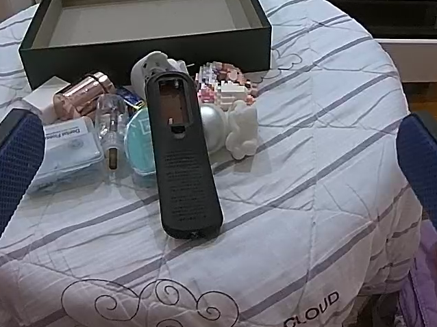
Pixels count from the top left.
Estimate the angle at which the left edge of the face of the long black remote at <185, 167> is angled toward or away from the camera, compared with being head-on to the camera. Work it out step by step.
Normal (right, down, forward): (0.12, -0.40, -0.91)
Result: Toward by 3°.
